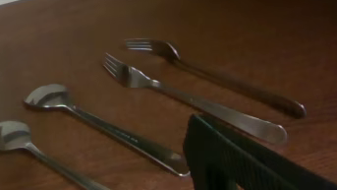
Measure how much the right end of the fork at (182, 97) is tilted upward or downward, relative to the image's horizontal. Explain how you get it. Ends: right (286, 139); left (102, 64)
Result: downward by 22 deg
